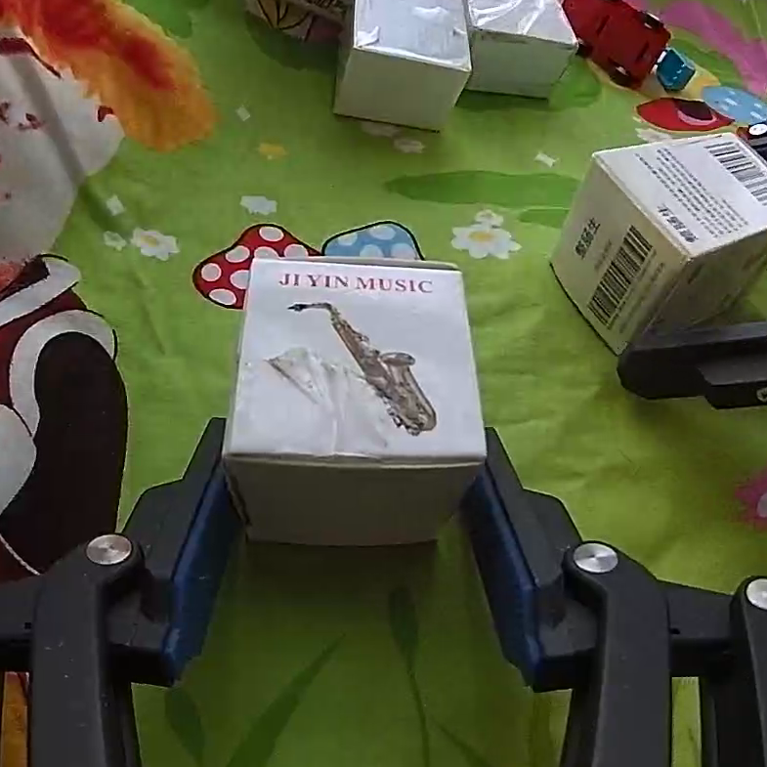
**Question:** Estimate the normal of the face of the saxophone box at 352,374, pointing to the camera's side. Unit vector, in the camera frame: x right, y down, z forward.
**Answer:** (0.11, -0.51, -0.86)

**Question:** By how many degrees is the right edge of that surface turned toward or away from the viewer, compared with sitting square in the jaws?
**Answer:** 3° away from the viewer

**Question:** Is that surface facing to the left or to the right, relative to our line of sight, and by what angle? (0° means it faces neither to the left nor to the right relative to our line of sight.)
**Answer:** 5° to the right

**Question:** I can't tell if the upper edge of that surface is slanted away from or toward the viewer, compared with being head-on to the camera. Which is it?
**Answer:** Away from the viewer

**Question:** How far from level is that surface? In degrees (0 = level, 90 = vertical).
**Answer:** 1°

